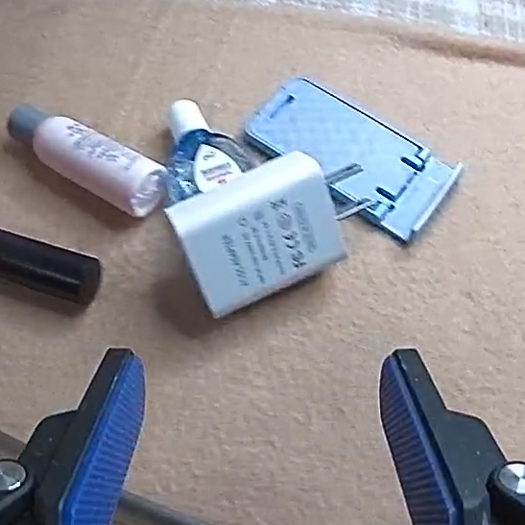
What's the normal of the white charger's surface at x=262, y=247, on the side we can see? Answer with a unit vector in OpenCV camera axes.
(0.29, 0.33, -0.90)
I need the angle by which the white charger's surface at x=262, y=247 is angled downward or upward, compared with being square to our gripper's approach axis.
0°
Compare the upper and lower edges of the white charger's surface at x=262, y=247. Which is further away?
lower
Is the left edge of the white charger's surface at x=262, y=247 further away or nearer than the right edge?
nearer
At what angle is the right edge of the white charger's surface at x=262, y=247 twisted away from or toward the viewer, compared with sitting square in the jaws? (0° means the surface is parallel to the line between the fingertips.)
away by 17°
